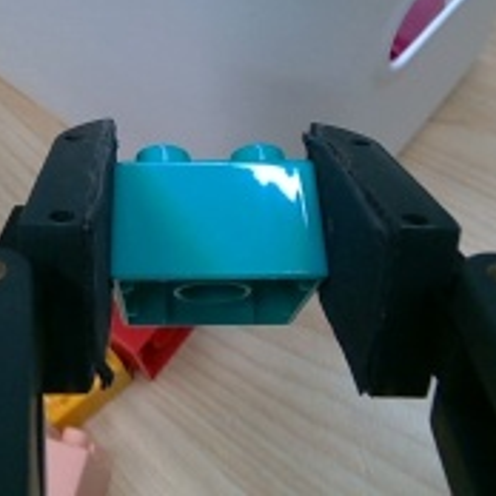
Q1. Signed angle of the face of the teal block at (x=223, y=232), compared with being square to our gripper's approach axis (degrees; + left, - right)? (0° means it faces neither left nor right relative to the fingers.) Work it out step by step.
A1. Normal (right, down, forward): (0.15, -0.31, -0.94)
Fingers: (-0.13, -0.45, 0.89)
Result: -1

